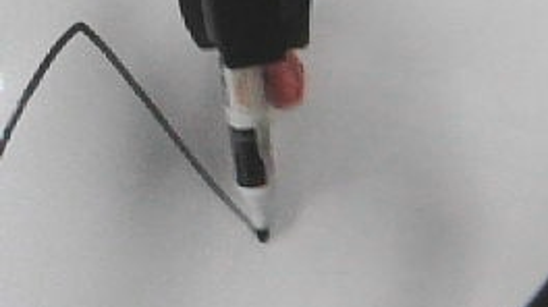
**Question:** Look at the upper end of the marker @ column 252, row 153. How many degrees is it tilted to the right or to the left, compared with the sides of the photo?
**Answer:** 6° to the left

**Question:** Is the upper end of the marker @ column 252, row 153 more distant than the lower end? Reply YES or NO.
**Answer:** NO

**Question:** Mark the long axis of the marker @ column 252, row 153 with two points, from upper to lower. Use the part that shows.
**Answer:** column 242, row 65 and column 261, row 242

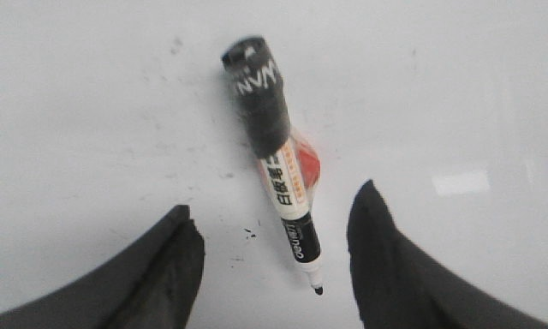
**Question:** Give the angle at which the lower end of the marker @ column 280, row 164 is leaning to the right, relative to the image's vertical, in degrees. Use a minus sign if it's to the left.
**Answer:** 17

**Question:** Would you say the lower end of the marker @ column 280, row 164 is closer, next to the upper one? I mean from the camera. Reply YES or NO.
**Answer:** NO

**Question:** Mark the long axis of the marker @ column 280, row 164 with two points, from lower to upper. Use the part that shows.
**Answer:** column 319, row 295 and column 243, row 39

